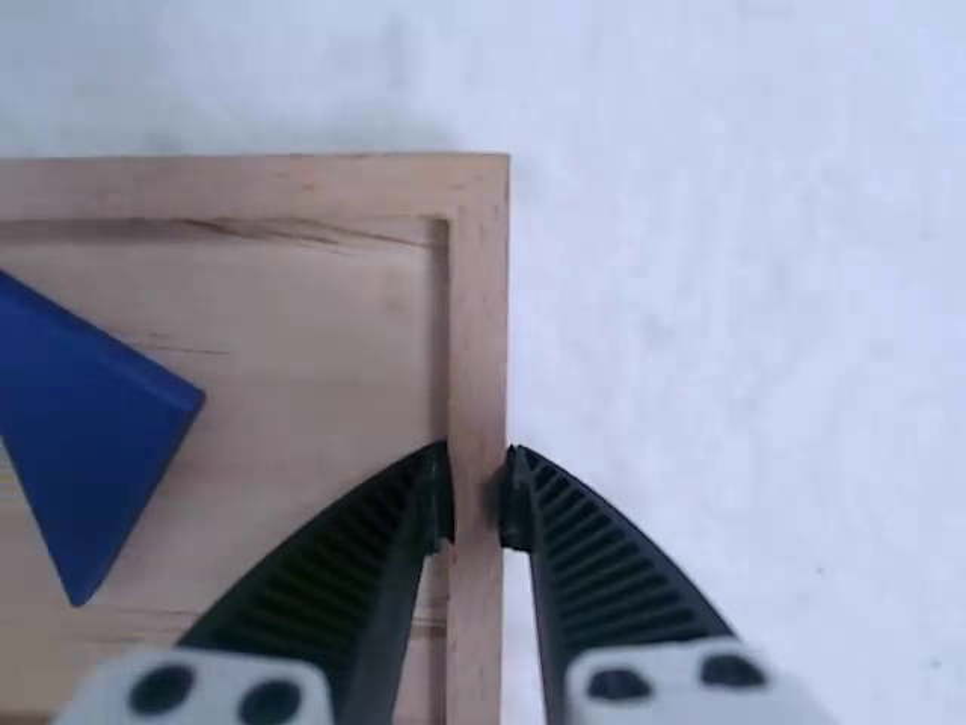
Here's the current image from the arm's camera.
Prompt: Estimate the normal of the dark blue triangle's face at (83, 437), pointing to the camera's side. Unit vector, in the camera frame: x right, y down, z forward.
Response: [0.02, 0.19, -0.98]

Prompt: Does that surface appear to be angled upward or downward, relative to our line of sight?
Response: down

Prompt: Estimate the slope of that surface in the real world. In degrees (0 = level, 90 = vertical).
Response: 4 degrees

